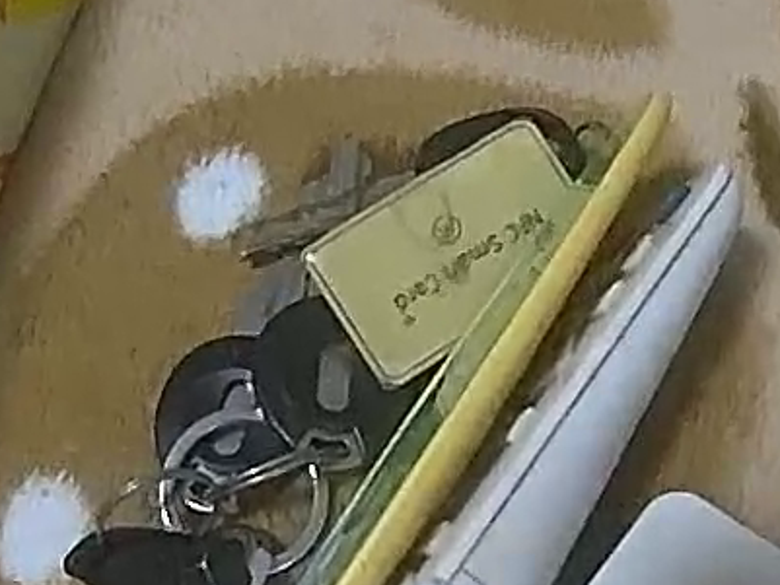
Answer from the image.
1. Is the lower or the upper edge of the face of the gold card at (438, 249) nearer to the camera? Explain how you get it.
Normal (right, down, forward): [0.04, -0.19, -0.98]
Result: the lower edge
